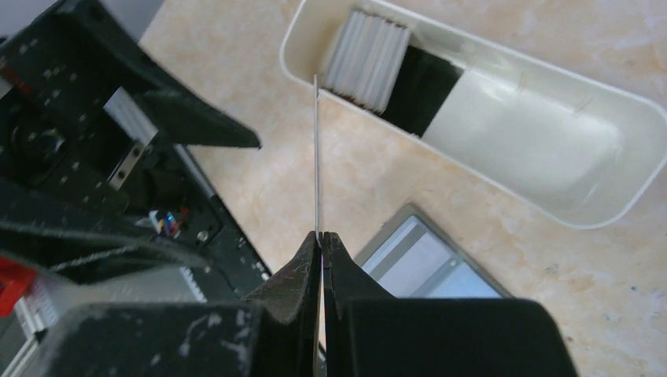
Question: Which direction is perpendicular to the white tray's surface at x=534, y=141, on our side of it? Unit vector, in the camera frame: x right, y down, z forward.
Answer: x=-0.43, y=0.01, z=-0.90

